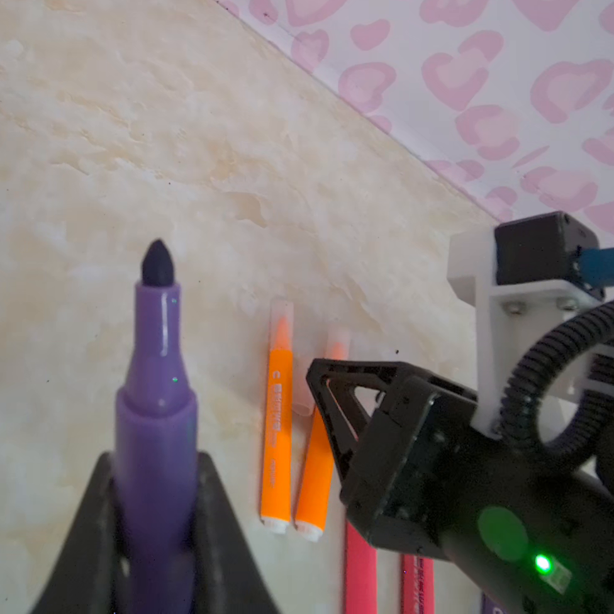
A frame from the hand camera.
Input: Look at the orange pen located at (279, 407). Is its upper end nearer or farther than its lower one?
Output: Farther.
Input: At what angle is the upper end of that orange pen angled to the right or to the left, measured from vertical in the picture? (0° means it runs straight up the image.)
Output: Right by 2 degrees.
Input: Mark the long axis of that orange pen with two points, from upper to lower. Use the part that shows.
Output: (283, 299) and (274, 532)
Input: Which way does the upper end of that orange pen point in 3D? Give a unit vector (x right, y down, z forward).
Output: (0.02, -0.87, 0.49)
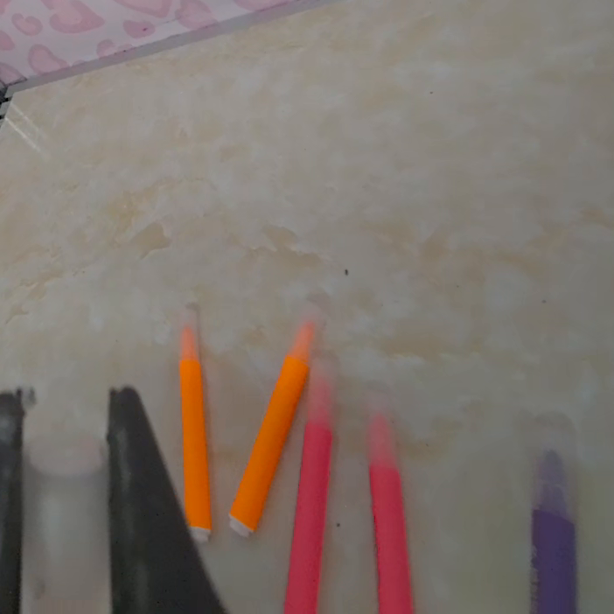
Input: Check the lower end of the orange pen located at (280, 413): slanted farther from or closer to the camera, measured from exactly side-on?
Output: Closer.
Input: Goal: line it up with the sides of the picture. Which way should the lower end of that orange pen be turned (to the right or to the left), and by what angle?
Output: Turn it right by 18 degrees.
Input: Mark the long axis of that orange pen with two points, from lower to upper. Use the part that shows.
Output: (239, 534) and (316, 304)
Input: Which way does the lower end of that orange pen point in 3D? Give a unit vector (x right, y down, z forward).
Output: (-0.35, 0.86, -0.36)
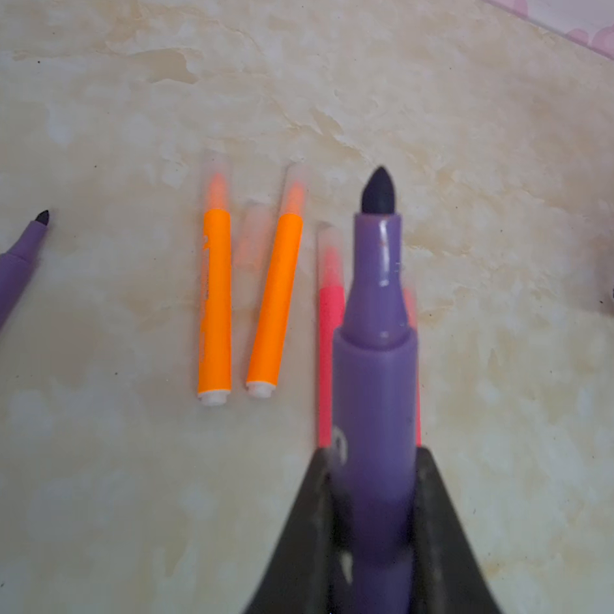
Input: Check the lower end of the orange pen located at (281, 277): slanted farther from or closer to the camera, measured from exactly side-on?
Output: Closer.
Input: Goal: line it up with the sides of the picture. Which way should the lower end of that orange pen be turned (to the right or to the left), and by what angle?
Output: Turn it right by 10 degrees.
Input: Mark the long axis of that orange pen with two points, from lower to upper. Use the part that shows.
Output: (259, 397) and (300, 164)
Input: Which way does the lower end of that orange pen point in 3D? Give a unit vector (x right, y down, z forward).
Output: (-0.12, 0.92, -0.37)
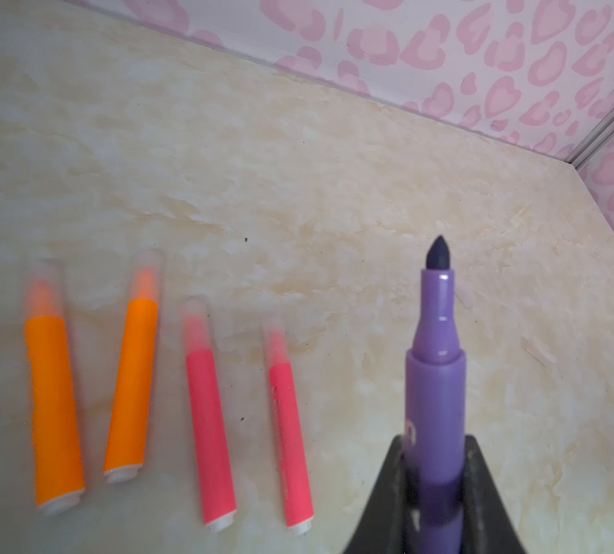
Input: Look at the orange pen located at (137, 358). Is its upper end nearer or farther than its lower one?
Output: Farther.
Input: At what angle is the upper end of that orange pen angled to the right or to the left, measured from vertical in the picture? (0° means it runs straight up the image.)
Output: Right by 7 degrees.
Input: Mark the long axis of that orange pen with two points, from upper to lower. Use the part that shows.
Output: (150, 249) and (123, 481)
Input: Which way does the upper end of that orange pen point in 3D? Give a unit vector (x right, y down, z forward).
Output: (-0.12, -0.83, 0.54)
